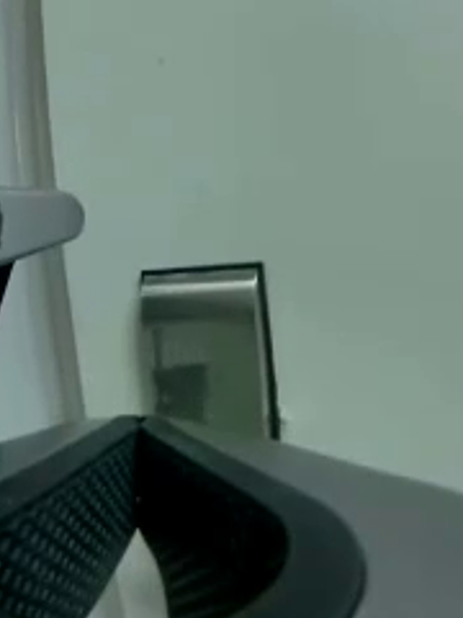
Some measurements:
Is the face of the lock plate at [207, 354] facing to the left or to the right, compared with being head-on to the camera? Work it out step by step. Normal (right, down, forward): x=-0.29, y=0.21, z=-0.93
Result: left
